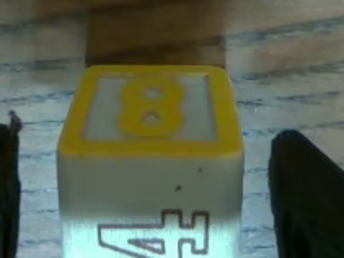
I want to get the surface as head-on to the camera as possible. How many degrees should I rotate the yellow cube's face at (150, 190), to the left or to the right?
Turn it 1° left.

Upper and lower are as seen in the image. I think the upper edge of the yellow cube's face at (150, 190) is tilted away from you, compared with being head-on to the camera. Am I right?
No.

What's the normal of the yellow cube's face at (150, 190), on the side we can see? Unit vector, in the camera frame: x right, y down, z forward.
x=0.06, y=0.43, z=-0.90

